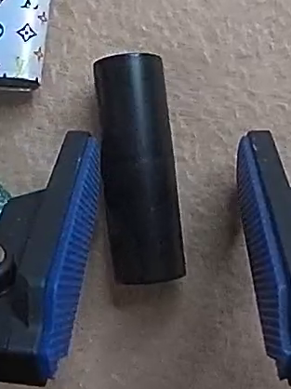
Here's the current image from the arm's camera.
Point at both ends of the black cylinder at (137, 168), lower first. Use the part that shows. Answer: (151, 283) and (126, 53)
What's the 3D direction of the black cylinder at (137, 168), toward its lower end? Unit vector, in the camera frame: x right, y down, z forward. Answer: (0.10, 0.99, 0.10)
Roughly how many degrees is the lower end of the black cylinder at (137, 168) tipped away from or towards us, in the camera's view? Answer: 3° away
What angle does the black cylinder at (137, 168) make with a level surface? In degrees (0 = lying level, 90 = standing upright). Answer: 7°
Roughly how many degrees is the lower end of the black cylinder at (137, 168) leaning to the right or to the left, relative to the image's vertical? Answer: 6° right
